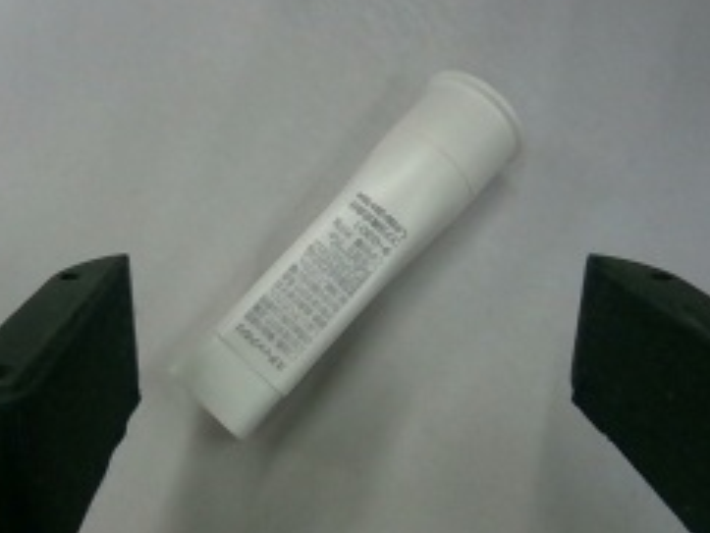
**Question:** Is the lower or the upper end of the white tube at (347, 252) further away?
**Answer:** upper

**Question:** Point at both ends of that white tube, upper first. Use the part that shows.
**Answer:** (494, 92) and (203, 408)

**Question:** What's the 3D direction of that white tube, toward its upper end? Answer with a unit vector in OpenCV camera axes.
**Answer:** x=0.66, y=-0.73, z=0.18

